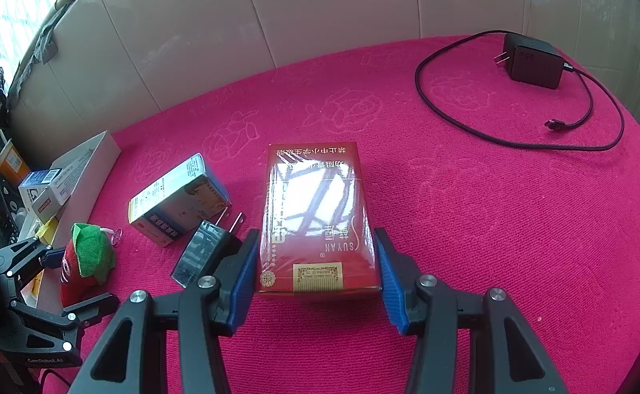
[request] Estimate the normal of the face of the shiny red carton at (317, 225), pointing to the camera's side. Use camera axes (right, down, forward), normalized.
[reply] x=0.00, y=-0.55, z=-0.83
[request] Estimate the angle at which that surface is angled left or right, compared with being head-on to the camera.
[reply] 1° left
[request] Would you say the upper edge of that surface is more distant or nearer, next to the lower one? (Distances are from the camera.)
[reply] more distant
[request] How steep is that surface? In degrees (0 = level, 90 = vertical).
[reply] 13°
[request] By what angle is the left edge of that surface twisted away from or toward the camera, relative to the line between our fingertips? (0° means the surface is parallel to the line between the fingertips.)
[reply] 1° away from the camera
